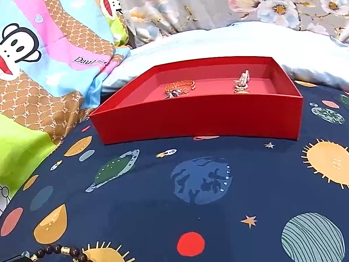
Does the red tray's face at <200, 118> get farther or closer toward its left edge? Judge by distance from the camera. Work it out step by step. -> Normal (right, down, forward): x=-0.25, y=0.54, z=-0.80
Result: Farther
